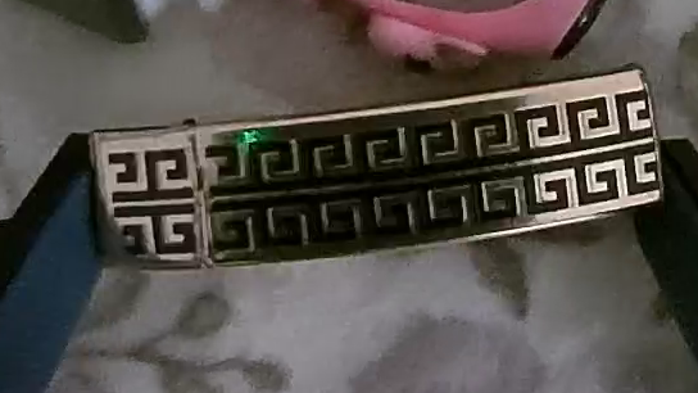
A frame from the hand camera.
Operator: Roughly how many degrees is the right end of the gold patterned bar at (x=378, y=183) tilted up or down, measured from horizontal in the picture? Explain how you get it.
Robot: Ends: right (x=656, y=132); left (x=97, y=212)
Result: up by 8 degrees
